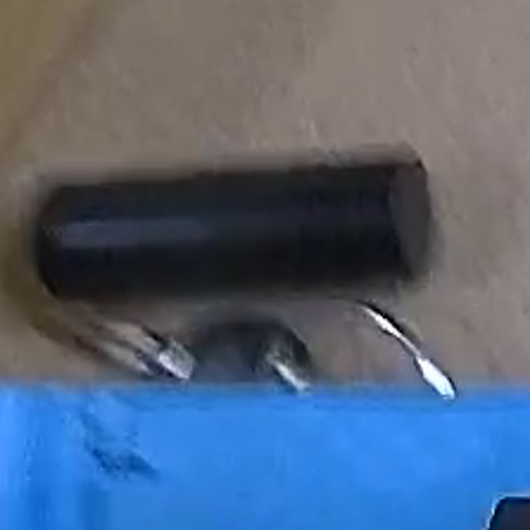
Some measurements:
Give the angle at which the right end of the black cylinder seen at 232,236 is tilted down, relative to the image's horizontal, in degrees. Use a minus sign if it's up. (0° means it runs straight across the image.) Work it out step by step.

Ends: right 434,220; left 31,251
Result: -4

